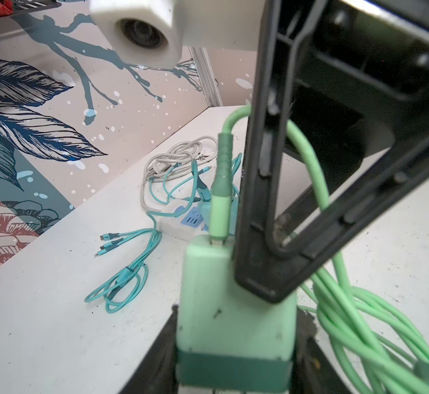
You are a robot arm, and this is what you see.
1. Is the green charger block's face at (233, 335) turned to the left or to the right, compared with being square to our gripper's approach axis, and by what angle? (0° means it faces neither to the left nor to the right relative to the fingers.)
left by 6°
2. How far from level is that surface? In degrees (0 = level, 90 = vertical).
50°
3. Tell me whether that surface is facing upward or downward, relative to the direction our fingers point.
up
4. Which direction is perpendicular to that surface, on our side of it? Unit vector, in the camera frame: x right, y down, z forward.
(-0.15, -0.04, -0.99)
